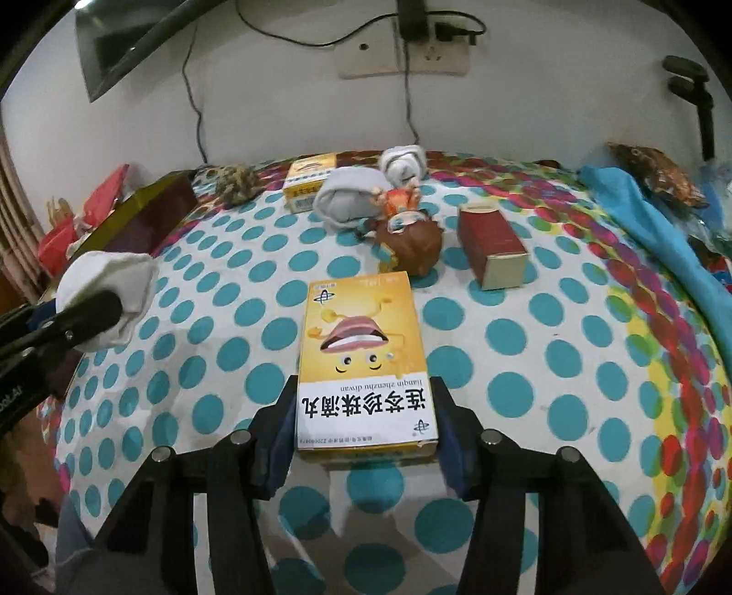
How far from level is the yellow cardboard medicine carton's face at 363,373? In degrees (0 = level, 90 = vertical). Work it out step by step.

Normal (right, down, forward): (-0.11, -0.66, -0.74)
Up: (-0.13, -0.68, -0.73)
Result: 2°

